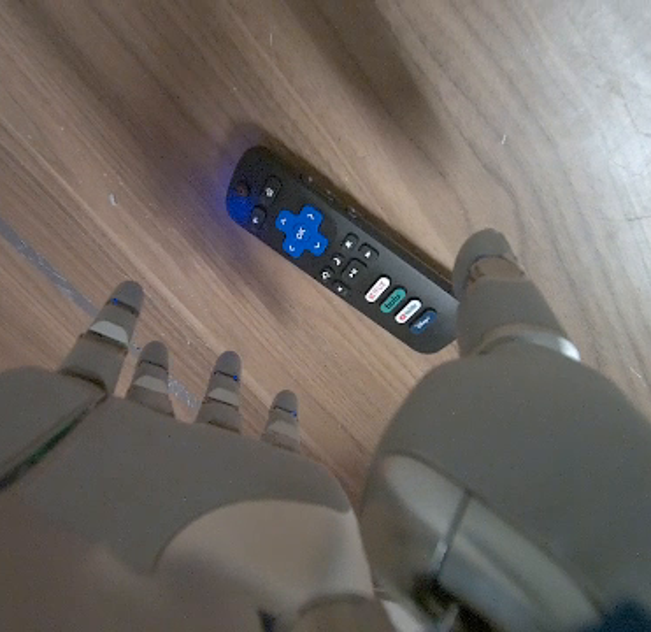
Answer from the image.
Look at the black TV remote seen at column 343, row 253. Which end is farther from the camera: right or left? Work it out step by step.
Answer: Ends: right column 453, row 340; left column 235, row 167
Axis, left to right (right, down, forward): x=0.80, y=0.57, z=0.20
Result: Right.
